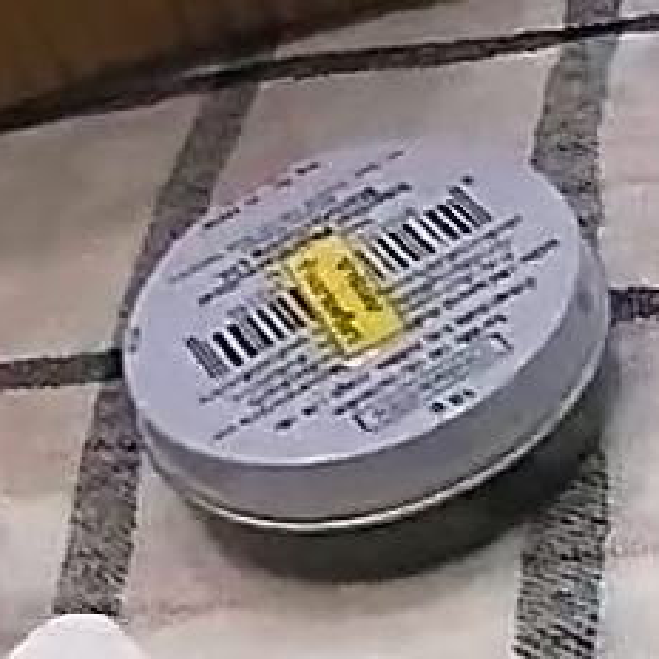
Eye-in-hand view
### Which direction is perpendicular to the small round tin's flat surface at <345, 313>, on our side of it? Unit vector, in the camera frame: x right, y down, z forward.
(-0.29, -0.70, -0.65)

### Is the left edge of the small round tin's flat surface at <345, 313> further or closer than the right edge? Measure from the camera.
further

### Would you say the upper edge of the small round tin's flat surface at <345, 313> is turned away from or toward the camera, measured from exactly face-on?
away

